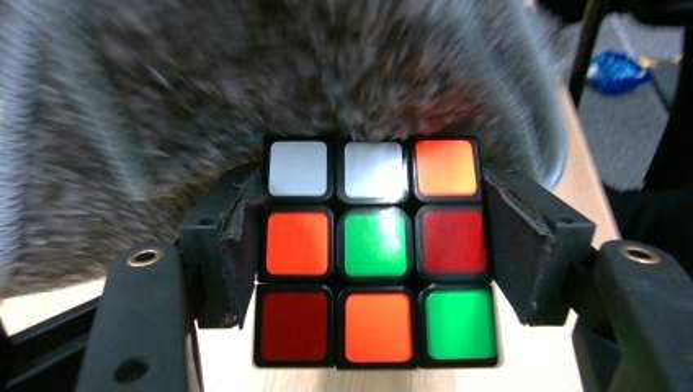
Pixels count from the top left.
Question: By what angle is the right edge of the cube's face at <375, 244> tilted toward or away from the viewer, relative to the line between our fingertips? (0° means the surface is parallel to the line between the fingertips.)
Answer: 1° toward the viewer

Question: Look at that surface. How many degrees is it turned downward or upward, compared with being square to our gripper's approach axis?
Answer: 31° upward

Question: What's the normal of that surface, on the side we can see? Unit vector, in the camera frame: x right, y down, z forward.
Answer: [-0.01, -0.22, -0.98]

